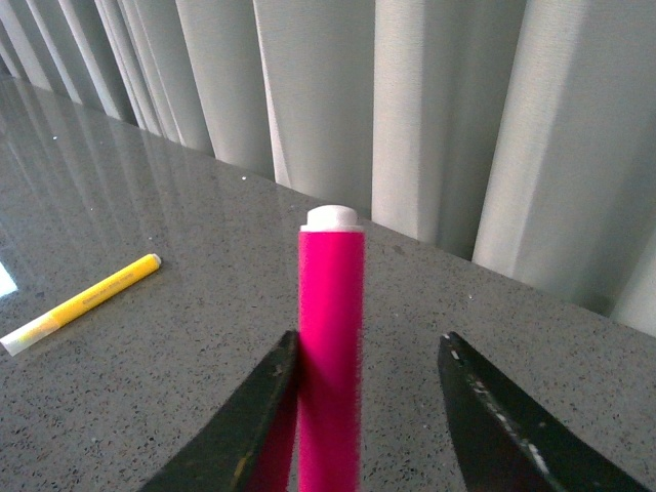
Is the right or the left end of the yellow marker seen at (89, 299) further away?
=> Right
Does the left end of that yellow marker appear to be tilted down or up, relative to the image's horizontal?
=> Down
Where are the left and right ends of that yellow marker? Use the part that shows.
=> (5, 348) and (159, 257)
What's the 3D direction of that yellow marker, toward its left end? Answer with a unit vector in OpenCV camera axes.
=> (-0.61, 0.49, -0.62)
